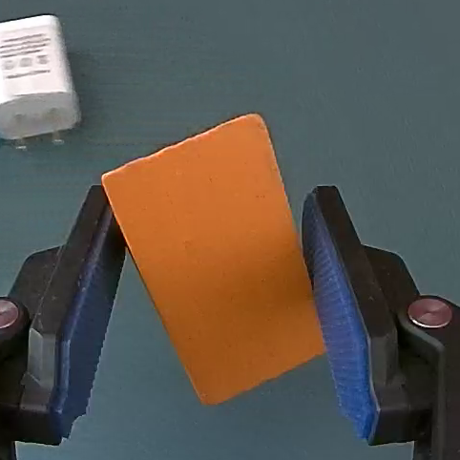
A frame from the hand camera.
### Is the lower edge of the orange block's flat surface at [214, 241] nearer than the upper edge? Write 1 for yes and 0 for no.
0

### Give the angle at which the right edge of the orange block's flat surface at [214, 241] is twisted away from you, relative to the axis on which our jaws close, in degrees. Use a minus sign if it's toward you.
15

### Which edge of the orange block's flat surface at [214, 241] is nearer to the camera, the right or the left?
the left edge

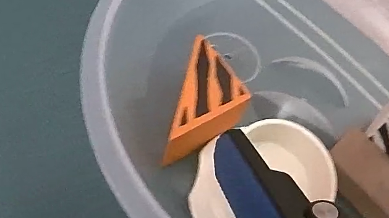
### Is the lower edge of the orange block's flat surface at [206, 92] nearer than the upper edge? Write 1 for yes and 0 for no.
1

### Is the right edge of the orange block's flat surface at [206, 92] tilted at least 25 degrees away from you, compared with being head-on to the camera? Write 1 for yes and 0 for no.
0

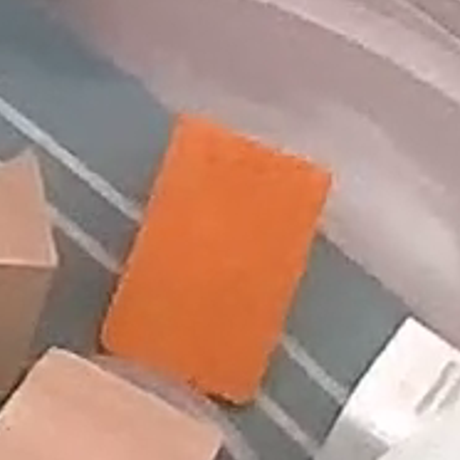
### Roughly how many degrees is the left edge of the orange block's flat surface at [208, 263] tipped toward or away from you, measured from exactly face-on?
6 degrees toward me

